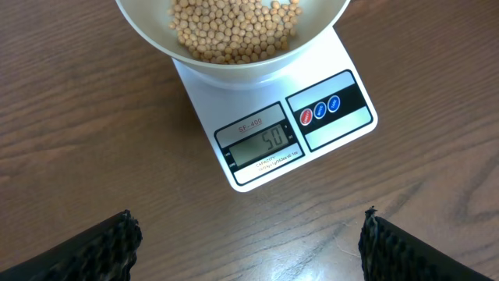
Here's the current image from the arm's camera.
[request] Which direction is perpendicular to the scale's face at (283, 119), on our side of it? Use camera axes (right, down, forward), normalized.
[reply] [0.02, -0.05, -1.00]
